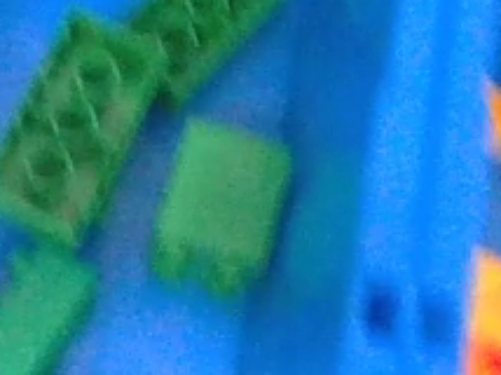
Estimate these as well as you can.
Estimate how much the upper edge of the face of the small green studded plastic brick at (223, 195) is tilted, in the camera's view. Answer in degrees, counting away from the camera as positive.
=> 19
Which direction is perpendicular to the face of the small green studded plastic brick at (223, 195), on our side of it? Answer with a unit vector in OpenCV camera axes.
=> x=0.15, y=-0.34, z=-0.93
